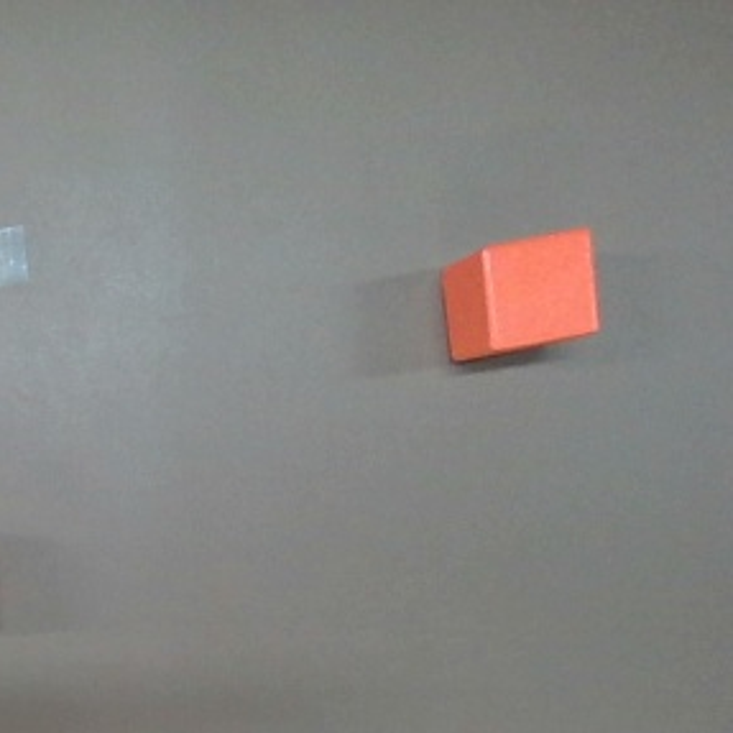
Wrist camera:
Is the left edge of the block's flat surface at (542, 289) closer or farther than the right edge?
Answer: Closer.
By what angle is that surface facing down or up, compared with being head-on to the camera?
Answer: 9 deg up.
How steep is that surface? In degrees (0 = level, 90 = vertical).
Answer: 1 deg.
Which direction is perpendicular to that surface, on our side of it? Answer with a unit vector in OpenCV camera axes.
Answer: [0.29, -0.09, -0.95]
